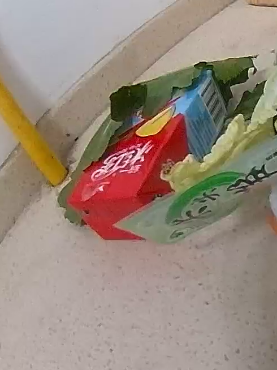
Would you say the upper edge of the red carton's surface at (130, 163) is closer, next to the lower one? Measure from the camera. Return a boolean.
false
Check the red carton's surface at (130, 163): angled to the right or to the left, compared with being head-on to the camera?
left
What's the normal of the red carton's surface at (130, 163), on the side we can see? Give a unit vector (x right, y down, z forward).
x=-0.53, y=-0.66, z=-0.53
